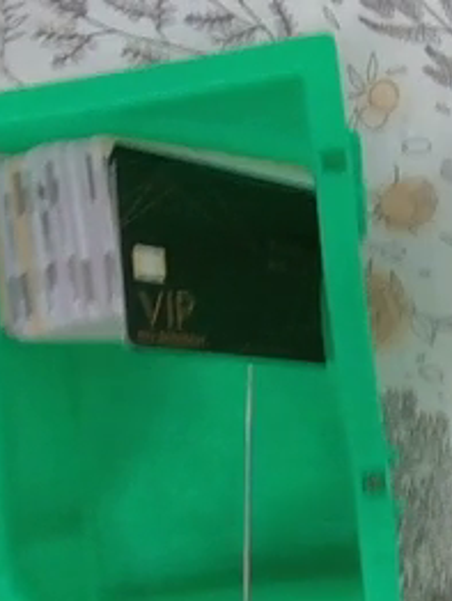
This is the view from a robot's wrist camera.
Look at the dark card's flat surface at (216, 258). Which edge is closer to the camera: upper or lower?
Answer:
Lower.
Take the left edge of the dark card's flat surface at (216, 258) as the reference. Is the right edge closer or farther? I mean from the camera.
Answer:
Farther.
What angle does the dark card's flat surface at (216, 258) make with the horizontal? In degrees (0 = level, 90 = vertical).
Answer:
44°.
